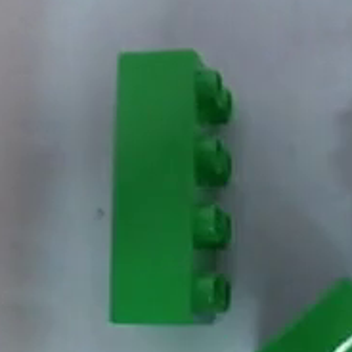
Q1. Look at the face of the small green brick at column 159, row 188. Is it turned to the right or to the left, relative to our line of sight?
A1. Left

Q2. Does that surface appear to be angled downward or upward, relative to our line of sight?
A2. Up

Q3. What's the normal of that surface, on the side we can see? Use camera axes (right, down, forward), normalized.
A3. [-0.20, -0.17, -0.97]

